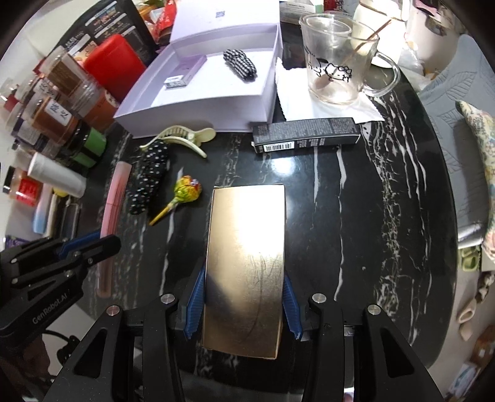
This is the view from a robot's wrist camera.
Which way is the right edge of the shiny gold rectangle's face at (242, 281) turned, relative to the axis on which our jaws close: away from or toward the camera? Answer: toward the camera
